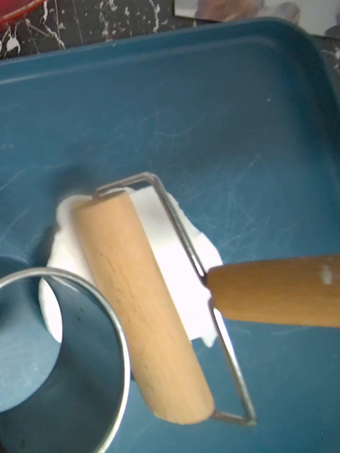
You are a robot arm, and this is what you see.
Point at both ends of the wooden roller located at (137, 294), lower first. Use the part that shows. (188, 424) and (100, 197)
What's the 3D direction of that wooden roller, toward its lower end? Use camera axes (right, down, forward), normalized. x=0.31, y=0.94, z=0.16
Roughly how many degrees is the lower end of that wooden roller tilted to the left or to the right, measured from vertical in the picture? Right by 21°.
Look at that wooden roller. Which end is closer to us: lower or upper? Upper.
